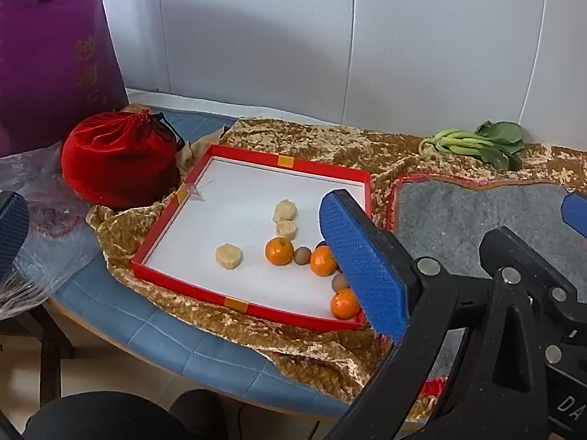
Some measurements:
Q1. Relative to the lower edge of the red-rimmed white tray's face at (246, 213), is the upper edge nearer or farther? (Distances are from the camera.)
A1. Farther.

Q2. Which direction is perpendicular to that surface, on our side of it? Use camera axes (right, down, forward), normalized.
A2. [0.14, -0.68, -0.72]

